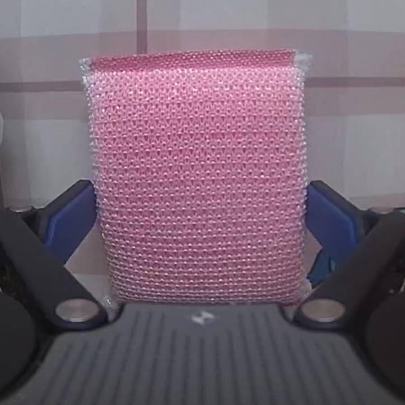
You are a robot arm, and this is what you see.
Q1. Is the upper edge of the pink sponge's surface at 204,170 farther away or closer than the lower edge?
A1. closer

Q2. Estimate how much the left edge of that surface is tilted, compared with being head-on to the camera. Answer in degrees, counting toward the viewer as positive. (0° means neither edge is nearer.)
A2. -3

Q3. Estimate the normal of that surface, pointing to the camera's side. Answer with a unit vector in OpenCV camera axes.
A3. (-0.06, 0.26, -0.96)

